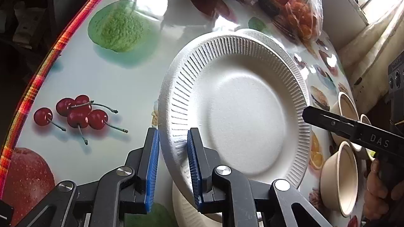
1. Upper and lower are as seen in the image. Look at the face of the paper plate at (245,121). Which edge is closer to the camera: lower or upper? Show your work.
Normal (right, down, forward): x=0.44, y=-0.22, z=-0.87
Result: Lower
